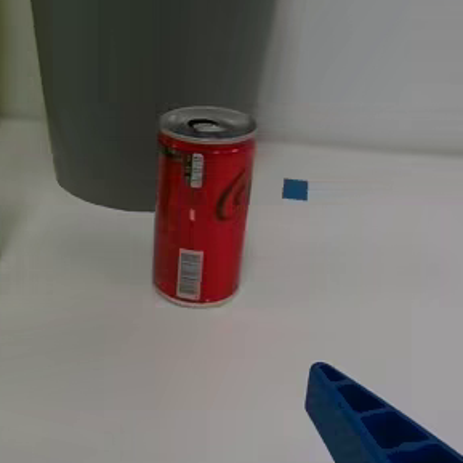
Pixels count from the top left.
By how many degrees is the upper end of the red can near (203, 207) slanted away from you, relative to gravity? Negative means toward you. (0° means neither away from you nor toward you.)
2

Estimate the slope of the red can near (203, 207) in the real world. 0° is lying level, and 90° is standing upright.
88 degrees

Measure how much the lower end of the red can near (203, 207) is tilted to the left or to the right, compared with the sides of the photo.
left by 6 degrees

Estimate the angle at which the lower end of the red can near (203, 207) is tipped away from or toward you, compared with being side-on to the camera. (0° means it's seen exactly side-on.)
away by 26 degrees

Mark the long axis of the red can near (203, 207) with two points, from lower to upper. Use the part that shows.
(193, 305) and (214, 108)

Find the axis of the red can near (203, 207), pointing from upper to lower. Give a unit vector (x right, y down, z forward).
x=-0.12, y=0.88, z=0.46

